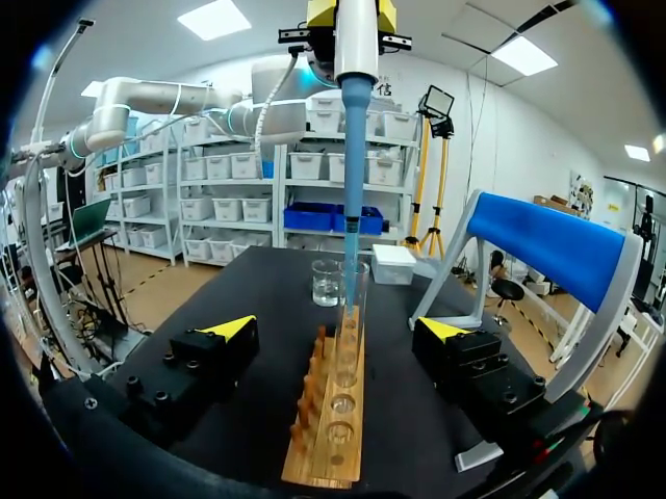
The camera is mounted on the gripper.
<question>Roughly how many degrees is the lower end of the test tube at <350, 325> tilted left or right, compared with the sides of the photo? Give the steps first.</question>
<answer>Ends: lower <344, 387>; upper <355, 262>
Result: Left by 5 degrees</answer>
